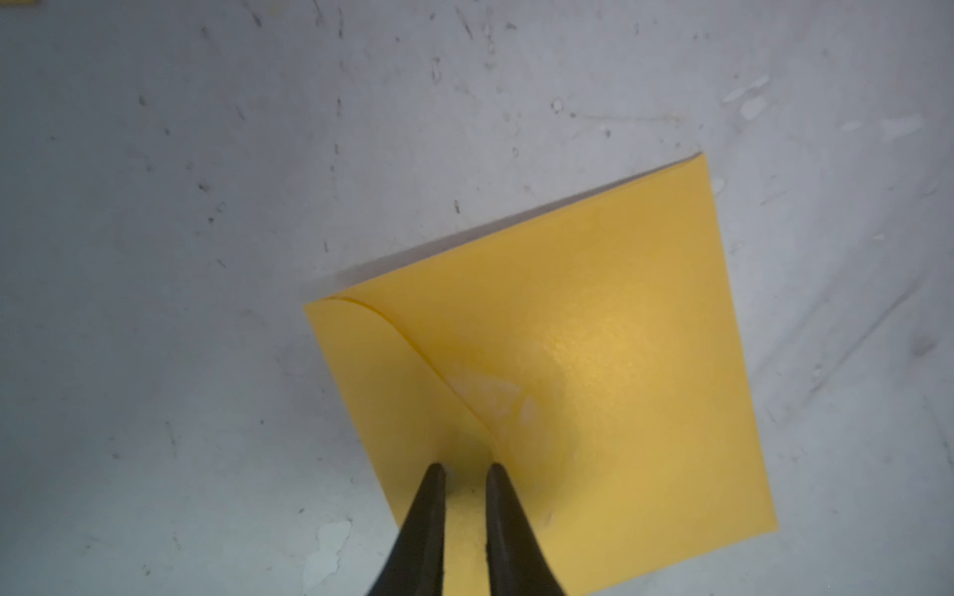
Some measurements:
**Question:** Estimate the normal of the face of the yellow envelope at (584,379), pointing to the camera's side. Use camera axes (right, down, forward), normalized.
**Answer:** (0.00, 0.21, -0.98)

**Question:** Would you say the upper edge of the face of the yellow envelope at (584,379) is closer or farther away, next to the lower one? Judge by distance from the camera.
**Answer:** Closer

